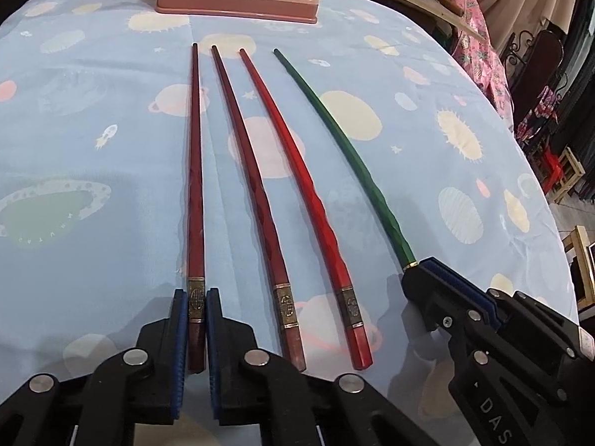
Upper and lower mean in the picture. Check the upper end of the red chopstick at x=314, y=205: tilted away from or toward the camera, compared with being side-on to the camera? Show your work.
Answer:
Ends: upper x=240, y=49; lower x=364, y=369
Axis, lower to upper (right, down, forward): (-0.30, -0.87, 0.39)
Result: away
